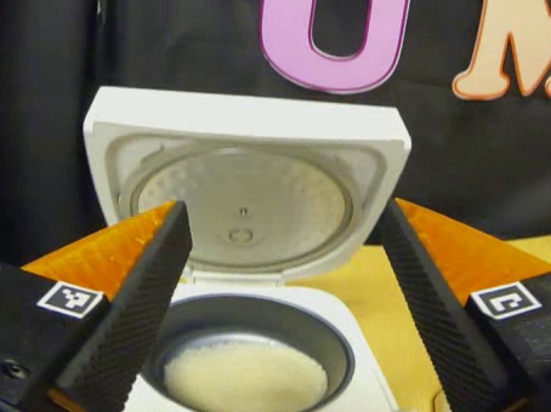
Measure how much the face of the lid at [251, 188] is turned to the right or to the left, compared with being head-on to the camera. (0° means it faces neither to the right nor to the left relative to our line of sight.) 0 deg
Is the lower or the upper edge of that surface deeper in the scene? lower
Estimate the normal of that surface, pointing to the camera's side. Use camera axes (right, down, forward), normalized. (0.05, 0.77, -0.64)
